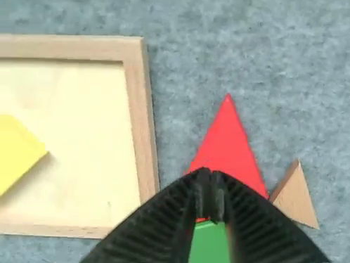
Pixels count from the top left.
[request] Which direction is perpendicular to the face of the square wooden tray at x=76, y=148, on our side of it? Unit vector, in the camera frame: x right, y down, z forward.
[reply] [-0.20, 0.42, -0.89]
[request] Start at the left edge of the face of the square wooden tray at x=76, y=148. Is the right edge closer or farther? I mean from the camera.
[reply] closer
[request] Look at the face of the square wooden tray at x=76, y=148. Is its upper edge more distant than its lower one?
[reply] nope
